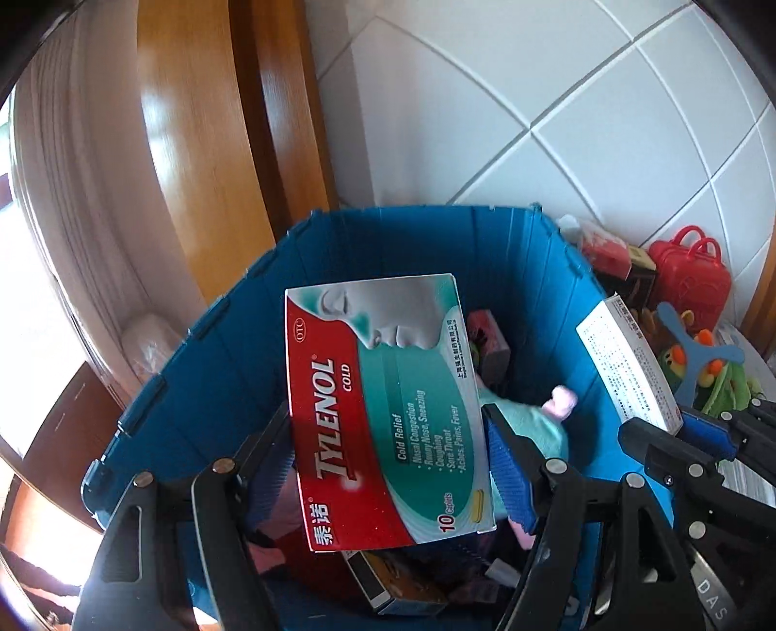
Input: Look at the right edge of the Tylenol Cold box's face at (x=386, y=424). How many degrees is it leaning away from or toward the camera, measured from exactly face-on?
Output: 4° away from the camera.
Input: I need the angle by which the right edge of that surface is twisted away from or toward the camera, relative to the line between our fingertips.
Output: 4° away from the camera.
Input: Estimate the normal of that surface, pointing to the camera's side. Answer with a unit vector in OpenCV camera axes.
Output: [0.08, -0.44, -0.89]
